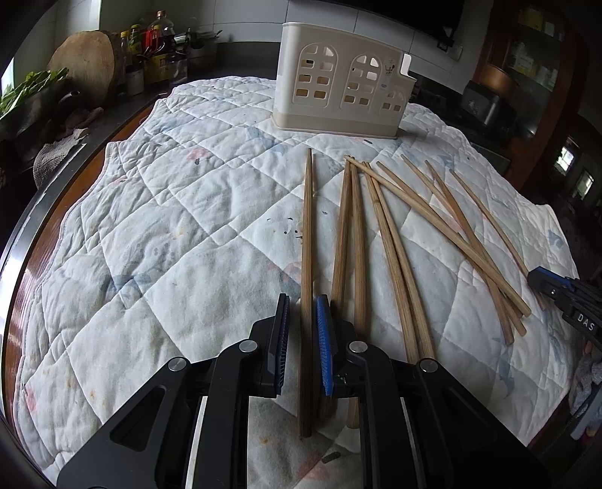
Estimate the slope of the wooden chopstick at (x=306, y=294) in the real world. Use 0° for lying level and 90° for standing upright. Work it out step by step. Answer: Ends: lower (x=304, y=437); upper (x=308, y=148)
Axis, upper to lower (right, down, forward): [-0.03, 0.79, -0.62]
Up: [0.13, -0.62, -0.77]
Result: 1°
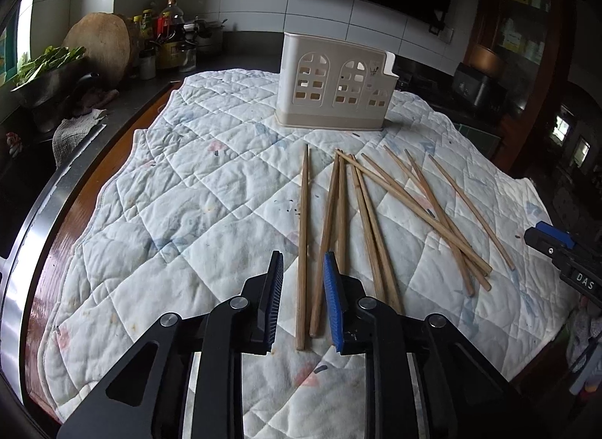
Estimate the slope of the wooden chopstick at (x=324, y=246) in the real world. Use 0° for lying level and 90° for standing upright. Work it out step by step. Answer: Ends: upper (x=336, y=154); lower (x=310, y=336)
Axis, lower to upper (right, down, forward): [0.18, -0.75, 0.64]
Up: [0.13, -0.65, -0.74]
Result: 2°
